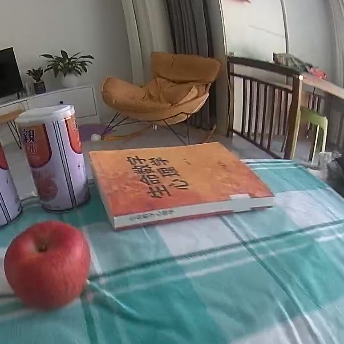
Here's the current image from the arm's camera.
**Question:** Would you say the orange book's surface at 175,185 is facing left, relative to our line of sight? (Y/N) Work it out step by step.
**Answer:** Normal (right, down, forward): [0.08, -0.86, -0.50]
Result: N

